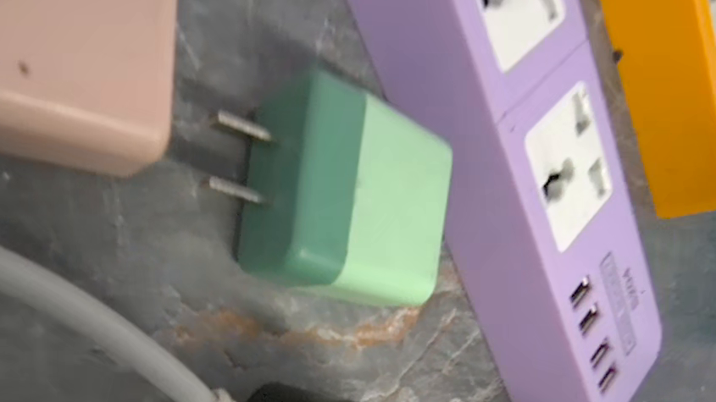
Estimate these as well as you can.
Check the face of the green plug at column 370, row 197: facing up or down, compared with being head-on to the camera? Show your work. Normal (right, down, forward): [0.66, -0.13, -0.74]
Result: up
